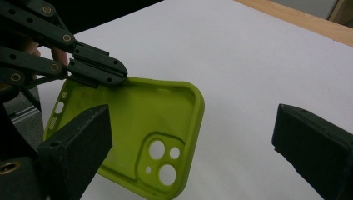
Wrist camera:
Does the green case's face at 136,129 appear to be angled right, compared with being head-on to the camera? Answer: no
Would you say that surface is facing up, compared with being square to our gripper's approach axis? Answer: yes
